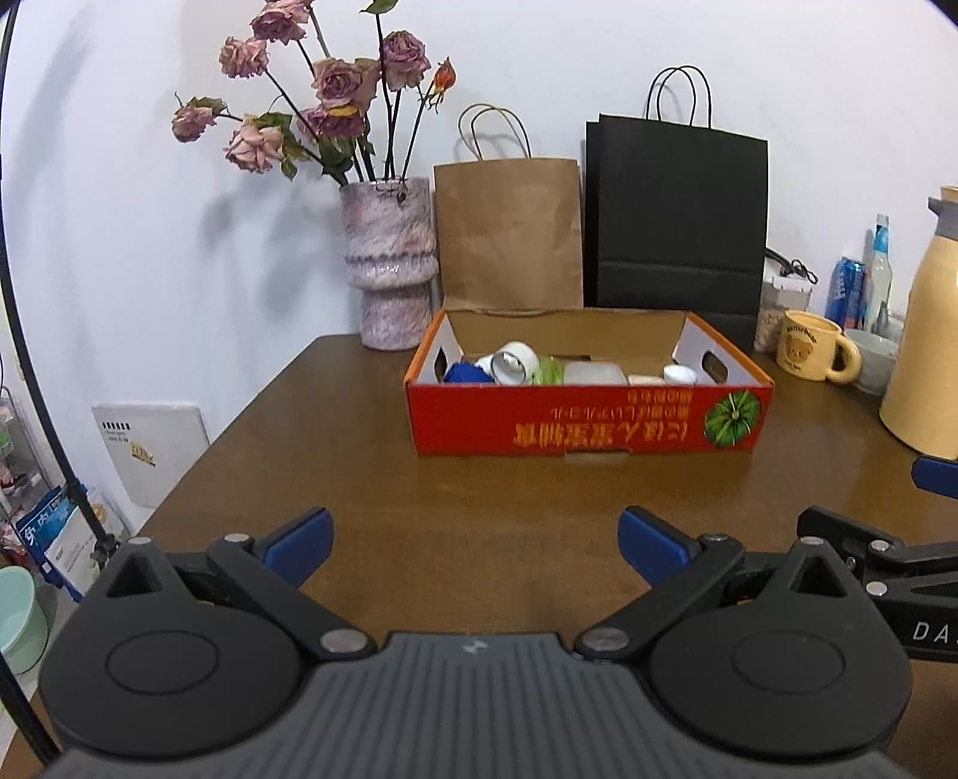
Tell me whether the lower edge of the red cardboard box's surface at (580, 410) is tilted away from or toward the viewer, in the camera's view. Away.
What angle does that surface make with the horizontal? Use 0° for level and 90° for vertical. 87 degrees.
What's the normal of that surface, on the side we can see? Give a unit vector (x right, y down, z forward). [-0.05, 0.48, -0.87]
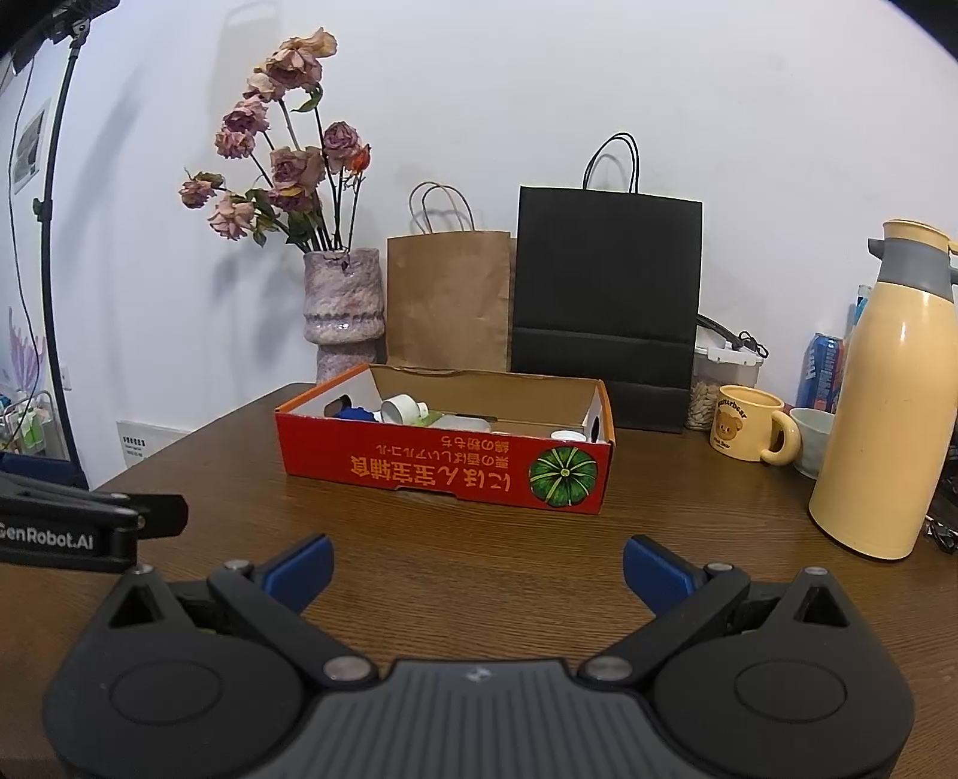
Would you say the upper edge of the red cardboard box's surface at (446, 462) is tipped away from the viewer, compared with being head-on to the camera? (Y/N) N
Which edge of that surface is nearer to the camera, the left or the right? Right.
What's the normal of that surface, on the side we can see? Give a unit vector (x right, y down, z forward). [-0.20, 0.31, -0.93]
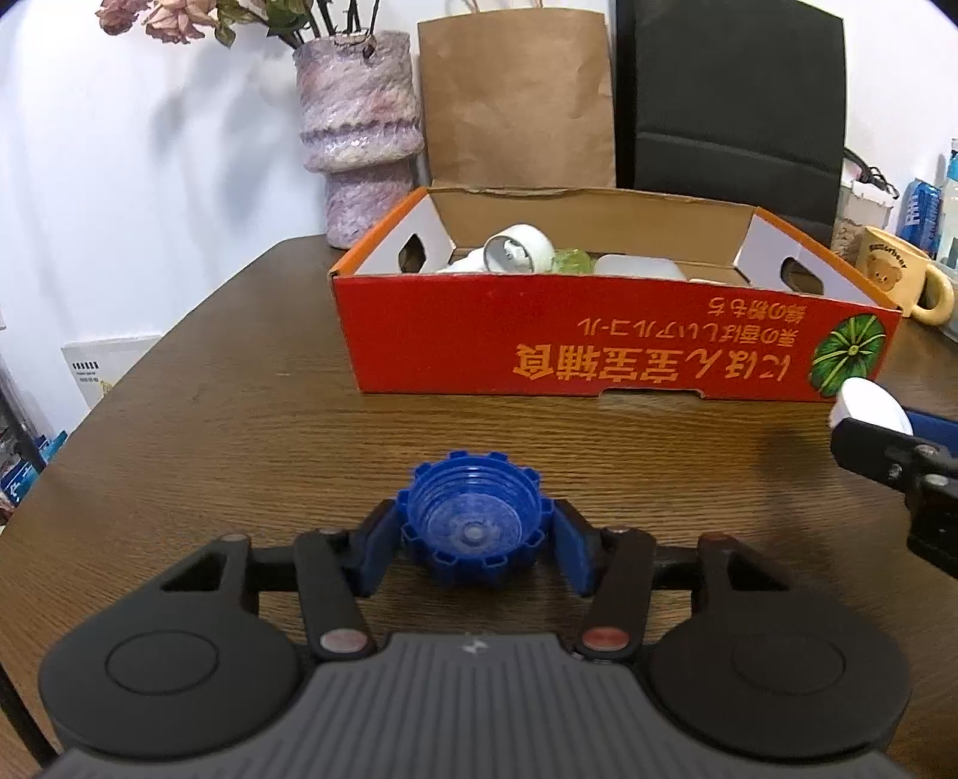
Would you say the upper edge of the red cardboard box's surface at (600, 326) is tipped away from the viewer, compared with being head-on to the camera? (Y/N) N
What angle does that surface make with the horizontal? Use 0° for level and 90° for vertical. 86 degrees.
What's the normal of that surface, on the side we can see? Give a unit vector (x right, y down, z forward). [-0.08, 0.64, -0.76]
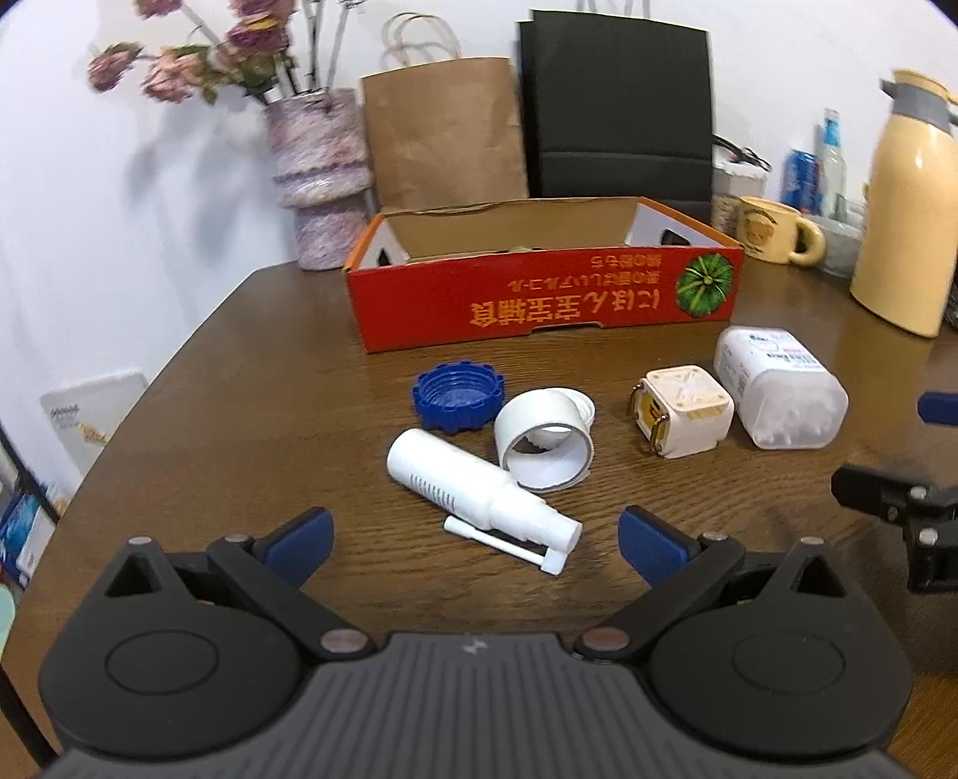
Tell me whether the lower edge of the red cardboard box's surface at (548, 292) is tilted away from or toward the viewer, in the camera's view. Away.
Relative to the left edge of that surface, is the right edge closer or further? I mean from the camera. Further.
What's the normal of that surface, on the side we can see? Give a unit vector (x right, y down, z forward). [0.10, 0.60, -0.80]
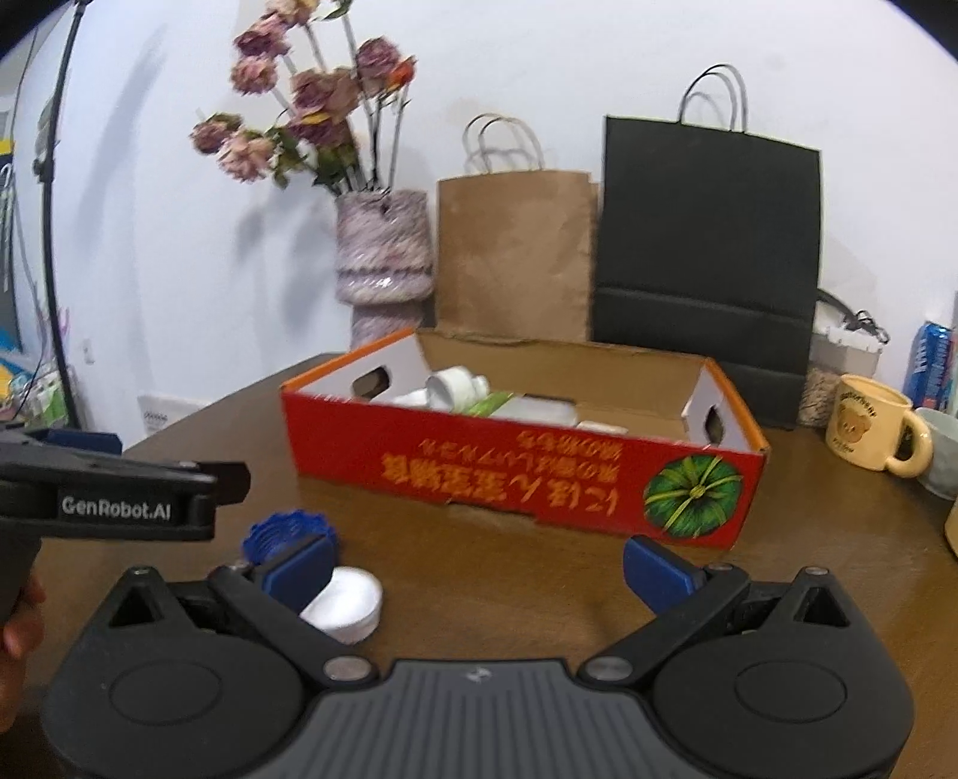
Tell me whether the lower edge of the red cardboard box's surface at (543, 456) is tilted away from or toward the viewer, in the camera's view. Away.
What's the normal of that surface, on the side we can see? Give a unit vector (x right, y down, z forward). [-0.31, 0.36, -0.88]
